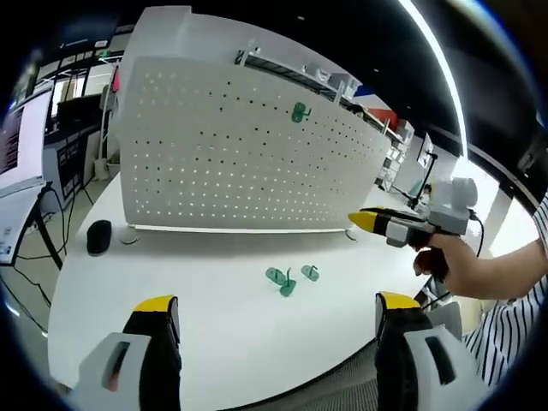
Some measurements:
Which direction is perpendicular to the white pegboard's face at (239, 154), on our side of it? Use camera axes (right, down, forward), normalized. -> x=0.36, y=0.53, z=-0.77
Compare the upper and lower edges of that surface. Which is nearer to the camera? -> Upper.
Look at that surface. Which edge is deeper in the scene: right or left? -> Right.
